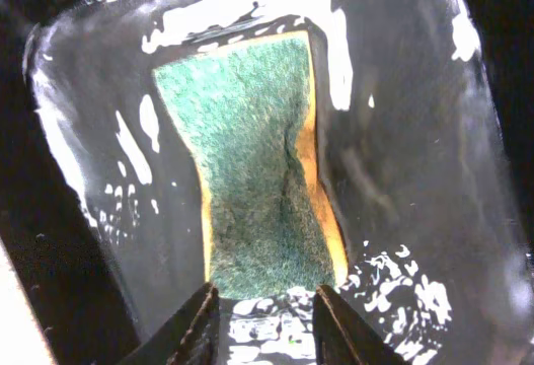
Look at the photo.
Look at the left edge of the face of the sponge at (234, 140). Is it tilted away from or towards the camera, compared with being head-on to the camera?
away
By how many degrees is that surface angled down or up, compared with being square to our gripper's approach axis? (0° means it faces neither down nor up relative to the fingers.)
16 deg up
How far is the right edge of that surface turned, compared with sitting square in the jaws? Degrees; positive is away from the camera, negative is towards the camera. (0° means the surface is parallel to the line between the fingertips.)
-4
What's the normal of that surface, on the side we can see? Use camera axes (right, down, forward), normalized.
(-0.07, 0.15, -0.99)
